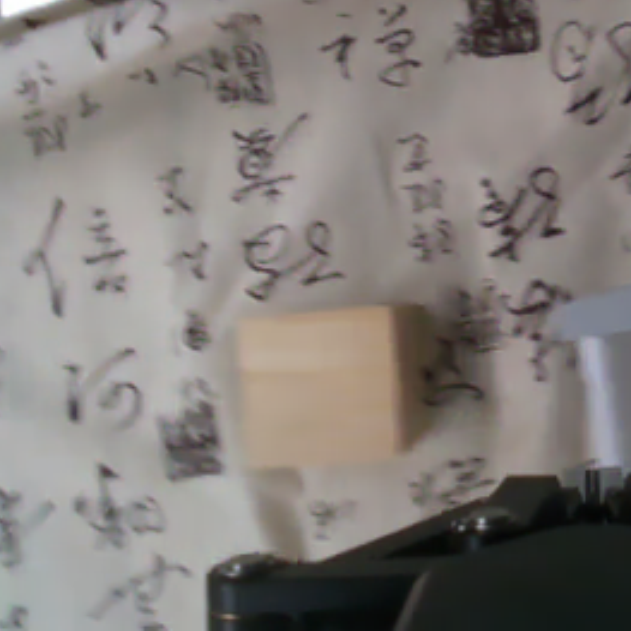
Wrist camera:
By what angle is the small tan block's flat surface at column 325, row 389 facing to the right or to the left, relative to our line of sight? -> 19° left.
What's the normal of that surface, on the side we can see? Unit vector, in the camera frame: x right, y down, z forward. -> (-0.33, 0.06, -0.94)
